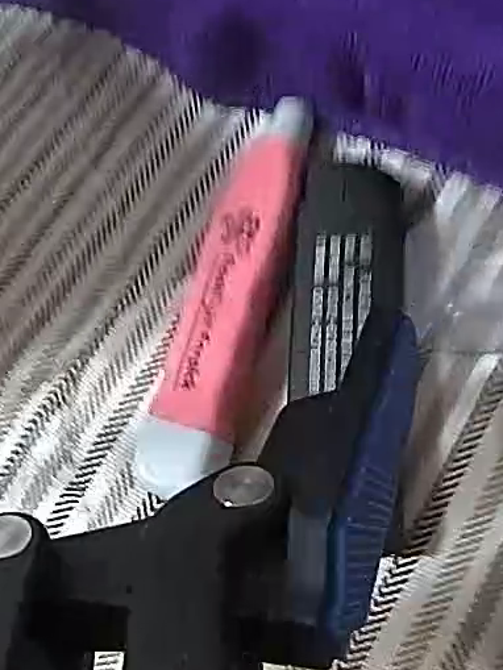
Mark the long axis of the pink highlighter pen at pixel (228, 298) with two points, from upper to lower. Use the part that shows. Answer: (292, 97) and (175, 502)
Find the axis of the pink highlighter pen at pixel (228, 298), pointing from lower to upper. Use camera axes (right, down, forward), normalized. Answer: [0.26, -0.92, 0.29]
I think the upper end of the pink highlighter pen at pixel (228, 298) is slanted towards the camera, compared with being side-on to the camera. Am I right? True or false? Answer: false
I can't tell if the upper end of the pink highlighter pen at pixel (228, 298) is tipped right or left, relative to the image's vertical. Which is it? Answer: right
